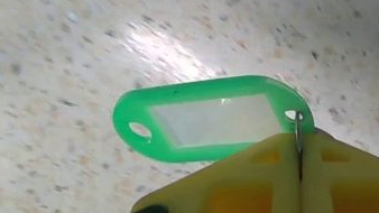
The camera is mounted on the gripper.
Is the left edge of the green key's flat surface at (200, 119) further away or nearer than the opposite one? further away
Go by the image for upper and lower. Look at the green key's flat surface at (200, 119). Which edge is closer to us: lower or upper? the upper edge
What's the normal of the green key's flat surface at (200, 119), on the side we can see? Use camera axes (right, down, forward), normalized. [-0.35, 0.61, -0.71]
